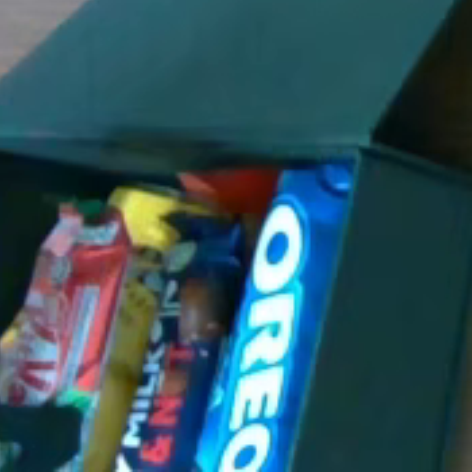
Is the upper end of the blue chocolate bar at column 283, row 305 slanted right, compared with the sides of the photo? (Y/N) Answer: Y
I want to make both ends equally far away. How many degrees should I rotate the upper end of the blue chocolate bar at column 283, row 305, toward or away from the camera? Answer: turn it toward the camera by 6°
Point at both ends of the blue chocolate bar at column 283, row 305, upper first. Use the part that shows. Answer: column 321, row 159 and column 239, row 471
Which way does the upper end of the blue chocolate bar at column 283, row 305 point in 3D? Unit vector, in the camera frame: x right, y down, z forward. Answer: x=0.19, y=-0.97, z=0.15
